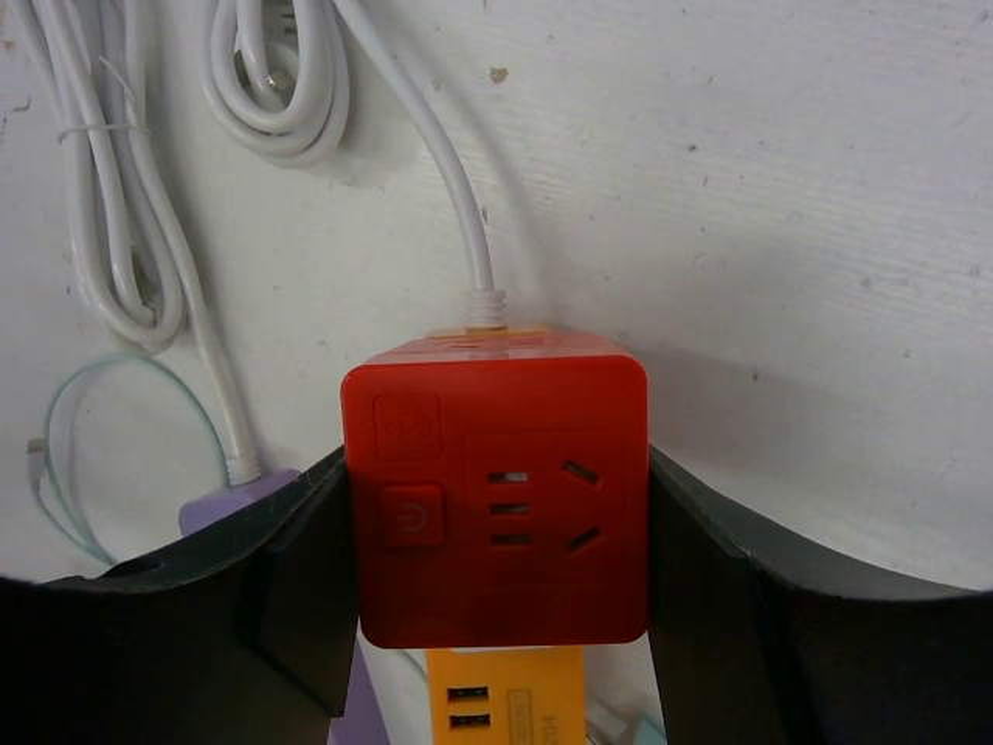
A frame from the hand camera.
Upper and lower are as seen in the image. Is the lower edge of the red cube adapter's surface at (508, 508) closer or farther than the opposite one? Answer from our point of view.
farther
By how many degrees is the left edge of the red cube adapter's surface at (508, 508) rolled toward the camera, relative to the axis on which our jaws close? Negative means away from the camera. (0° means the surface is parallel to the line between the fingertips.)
-1
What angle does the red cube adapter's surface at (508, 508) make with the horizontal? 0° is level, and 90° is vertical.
20°
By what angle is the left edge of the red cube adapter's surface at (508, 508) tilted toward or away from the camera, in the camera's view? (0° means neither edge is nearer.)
away from the camera by 2°
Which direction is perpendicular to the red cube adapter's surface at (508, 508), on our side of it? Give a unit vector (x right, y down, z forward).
[-0.05, 0.11, -0.99]
